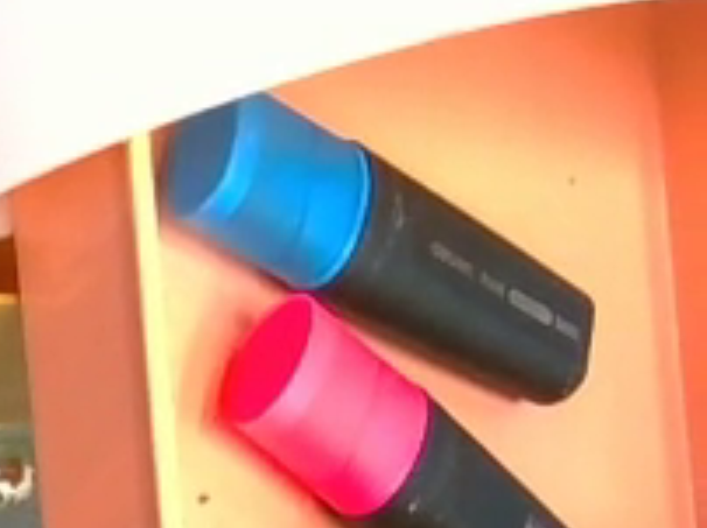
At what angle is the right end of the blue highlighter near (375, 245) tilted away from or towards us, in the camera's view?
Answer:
46° away from us
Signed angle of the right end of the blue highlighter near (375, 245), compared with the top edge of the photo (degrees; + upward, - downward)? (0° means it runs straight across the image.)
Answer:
-29
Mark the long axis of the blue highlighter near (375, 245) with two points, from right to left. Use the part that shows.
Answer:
(594, 366) and (172, 132)
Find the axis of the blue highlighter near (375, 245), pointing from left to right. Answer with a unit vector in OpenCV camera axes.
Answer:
[0.60, 0.38, 0.70]
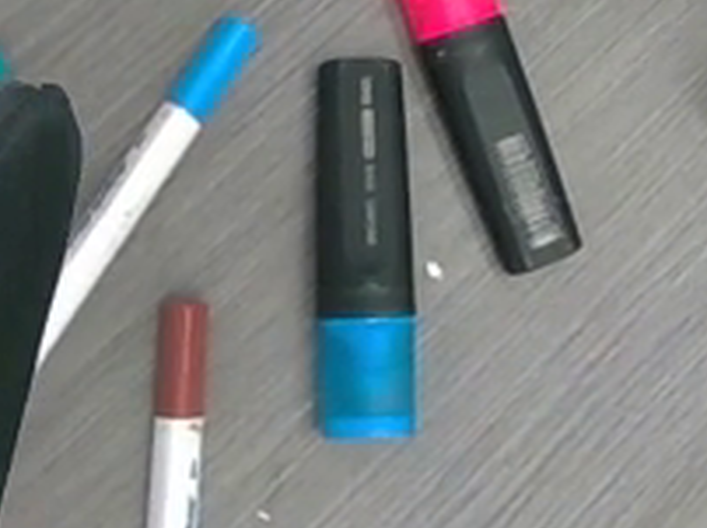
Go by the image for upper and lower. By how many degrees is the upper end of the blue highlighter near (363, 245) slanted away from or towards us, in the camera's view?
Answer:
4° away from us
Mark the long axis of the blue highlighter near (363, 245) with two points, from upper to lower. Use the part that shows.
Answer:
(358, 60) and (368, 441)
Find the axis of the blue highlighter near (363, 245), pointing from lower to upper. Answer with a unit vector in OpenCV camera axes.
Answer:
[-0.03, -1.00, 0.06]
